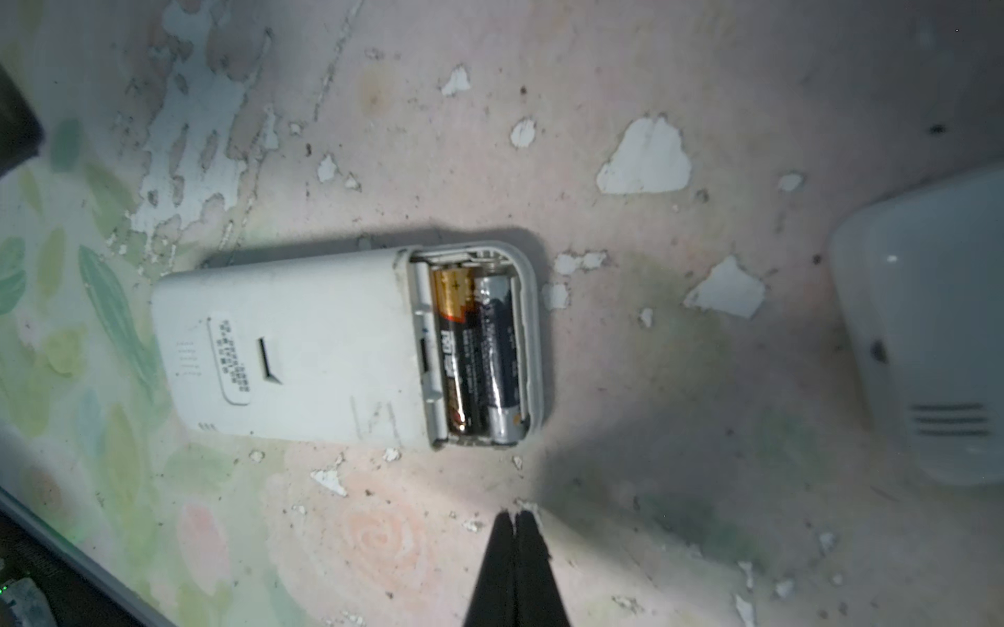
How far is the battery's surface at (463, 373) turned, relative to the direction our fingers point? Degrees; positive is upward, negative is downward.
15
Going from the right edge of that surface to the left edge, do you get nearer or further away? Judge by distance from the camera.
Further away.
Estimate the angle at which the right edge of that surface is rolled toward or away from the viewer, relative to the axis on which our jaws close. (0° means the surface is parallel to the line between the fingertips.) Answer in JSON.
{"direction": "toward", "degrees": 9}
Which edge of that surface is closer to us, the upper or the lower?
Upper.
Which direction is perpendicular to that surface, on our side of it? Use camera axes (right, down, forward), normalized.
(-0.17, 0.17, -0.97)
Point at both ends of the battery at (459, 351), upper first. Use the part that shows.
(451, 267) and (467, 437)
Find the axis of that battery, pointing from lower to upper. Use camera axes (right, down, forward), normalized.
(-0.07, -0.99, -0.14)
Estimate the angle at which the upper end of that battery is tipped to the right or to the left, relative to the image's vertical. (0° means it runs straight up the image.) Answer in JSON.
{"direction": "left", "degrees": 5}
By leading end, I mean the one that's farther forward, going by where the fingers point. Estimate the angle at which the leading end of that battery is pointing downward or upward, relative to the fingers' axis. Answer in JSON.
{"direction": "up", "degrees": 74}
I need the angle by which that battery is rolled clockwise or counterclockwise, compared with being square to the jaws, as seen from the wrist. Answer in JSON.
{"direction": "CCW", "degrees": 4}
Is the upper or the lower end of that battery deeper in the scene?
Lower.
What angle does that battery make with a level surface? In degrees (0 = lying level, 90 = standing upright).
2°.
